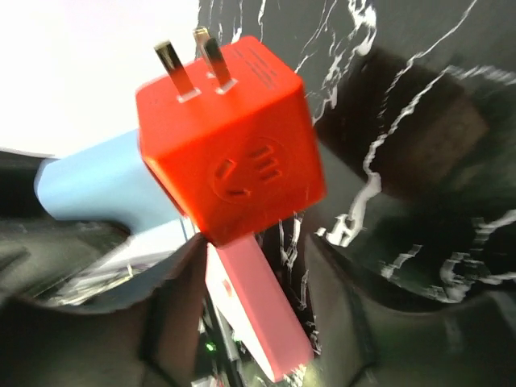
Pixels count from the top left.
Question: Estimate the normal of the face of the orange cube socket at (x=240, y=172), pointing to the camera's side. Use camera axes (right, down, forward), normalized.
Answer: x=0.26, y=0.60, z=-0.75

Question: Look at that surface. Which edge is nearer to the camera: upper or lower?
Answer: Upper.

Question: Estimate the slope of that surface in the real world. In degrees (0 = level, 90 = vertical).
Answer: 82 degrees.

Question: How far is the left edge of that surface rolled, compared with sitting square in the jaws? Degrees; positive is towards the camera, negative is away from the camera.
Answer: 16

